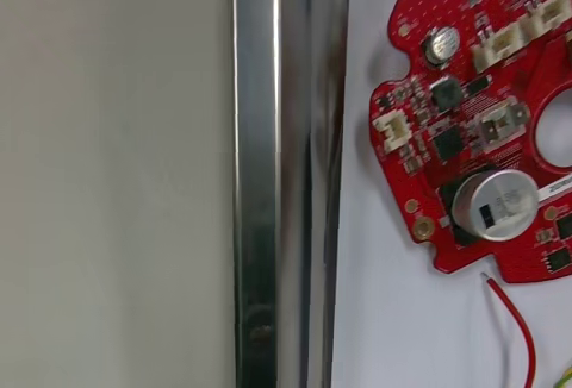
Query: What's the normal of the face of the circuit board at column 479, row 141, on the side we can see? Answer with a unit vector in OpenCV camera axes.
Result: (0.02, 0.06, -1.00)
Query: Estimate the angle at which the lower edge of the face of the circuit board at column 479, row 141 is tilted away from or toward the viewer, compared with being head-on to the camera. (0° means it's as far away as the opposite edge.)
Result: 0 degrees
